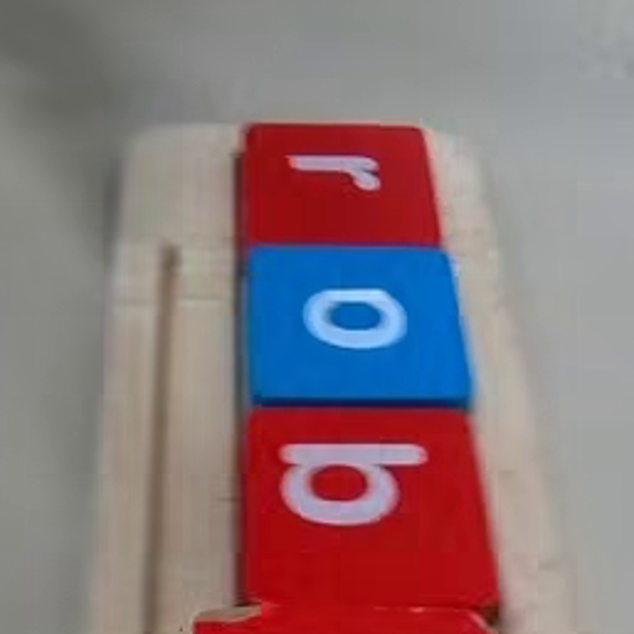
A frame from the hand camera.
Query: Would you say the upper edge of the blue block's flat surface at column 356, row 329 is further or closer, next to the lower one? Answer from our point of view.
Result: further
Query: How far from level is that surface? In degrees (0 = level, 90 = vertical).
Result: 1 degree
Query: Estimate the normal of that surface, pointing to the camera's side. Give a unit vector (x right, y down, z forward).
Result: (0.07, -0.73, -0.68)
